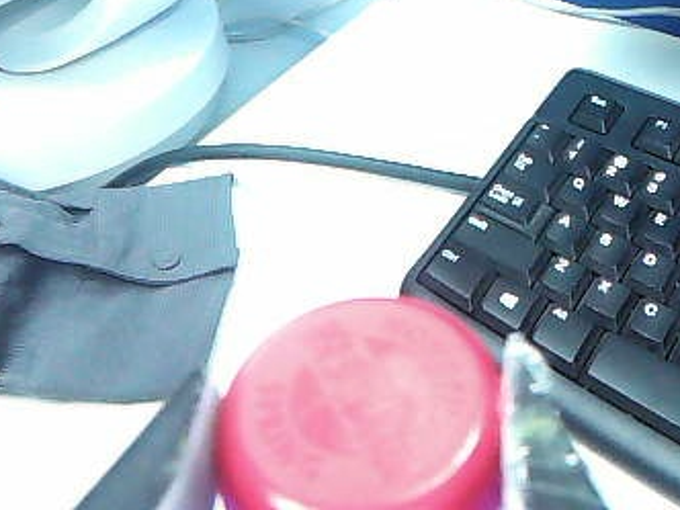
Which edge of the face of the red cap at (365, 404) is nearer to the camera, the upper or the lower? The lower edge.
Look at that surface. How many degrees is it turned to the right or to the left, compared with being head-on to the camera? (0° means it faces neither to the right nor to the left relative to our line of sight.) 4 degrees to the left.
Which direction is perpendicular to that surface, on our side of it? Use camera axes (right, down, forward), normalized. x=-0.08, y=-0.68, z=-0.73
